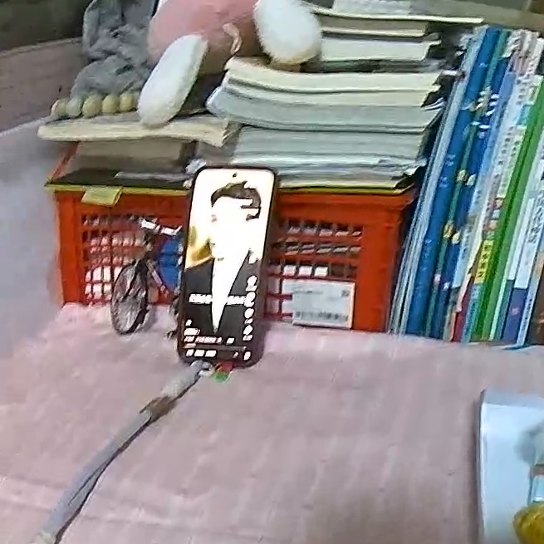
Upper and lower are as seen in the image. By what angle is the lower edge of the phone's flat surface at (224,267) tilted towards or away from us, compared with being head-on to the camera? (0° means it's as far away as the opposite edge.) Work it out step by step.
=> Normal (right, down, forward): (-0.26, 0.09, -0.96)
Result: Away by 5°
